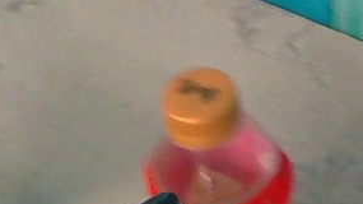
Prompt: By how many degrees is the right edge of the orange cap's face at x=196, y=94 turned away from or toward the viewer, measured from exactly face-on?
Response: 12° toward the viewer.

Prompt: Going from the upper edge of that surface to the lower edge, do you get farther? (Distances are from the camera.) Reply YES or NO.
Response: NO

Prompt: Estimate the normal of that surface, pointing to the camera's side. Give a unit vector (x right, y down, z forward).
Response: x=-0.19, y=-0.59, z=-0.79

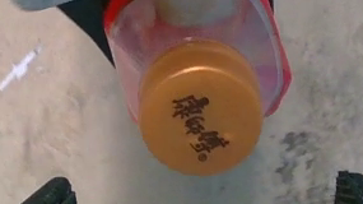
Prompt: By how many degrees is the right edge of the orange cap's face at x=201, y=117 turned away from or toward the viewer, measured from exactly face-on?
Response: 5° away from the viewer.

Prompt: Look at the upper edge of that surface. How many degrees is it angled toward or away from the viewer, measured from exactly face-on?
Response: 32° toward the viewer.

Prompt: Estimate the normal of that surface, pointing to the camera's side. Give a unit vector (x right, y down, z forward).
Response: x=0.04, y=0.50, z=-0.86

